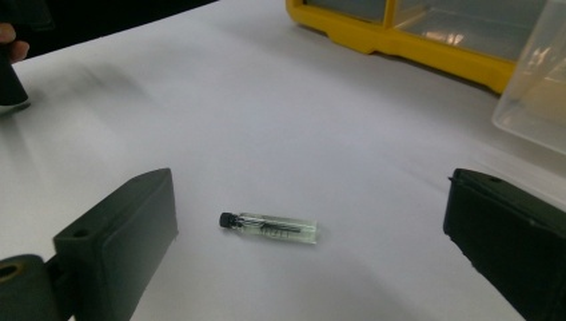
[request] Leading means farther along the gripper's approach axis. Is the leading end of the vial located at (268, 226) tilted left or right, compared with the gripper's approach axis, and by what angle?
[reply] 74° left.
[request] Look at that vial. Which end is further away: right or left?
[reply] Left.
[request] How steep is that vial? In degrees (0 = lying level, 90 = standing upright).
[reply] 1°.
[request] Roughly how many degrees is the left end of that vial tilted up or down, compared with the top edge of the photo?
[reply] 8° up.
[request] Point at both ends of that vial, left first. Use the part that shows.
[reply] (219, 219) and (317, 233)
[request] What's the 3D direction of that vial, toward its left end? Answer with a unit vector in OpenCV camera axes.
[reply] x=-0.96, y=-0.08, z=0.26
